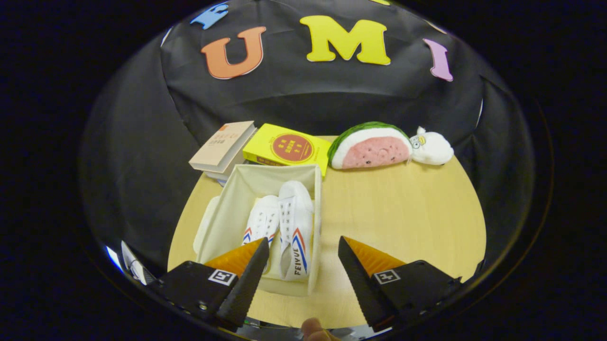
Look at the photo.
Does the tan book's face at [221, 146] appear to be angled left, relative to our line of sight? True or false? True.
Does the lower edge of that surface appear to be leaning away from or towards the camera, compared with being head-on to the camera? Towards.
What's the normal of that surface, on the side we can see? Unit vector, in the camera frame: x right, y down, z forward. [-0.12, -0.65, -0.75]
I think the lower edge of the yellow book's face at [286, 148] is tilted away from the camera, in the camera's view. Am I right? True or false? False.
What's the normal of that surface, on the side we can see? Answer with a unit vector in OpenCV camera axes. [0.19, -0.56, -0.80]
